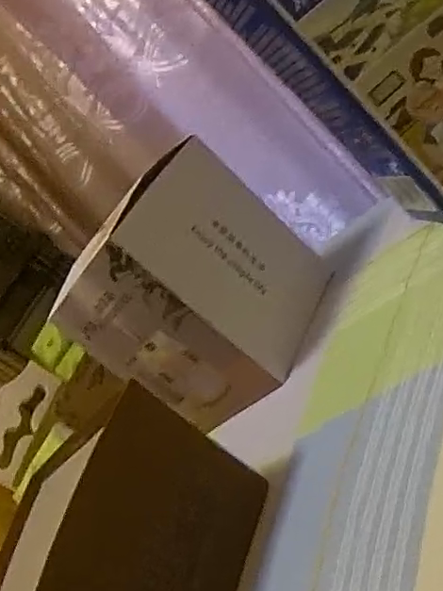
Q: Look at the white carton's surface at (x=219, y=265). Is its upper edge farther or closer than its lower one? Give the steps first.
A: Normal (right, down, forward): x=0.53, y=-0.40, z=-0.75
Result: Farther.
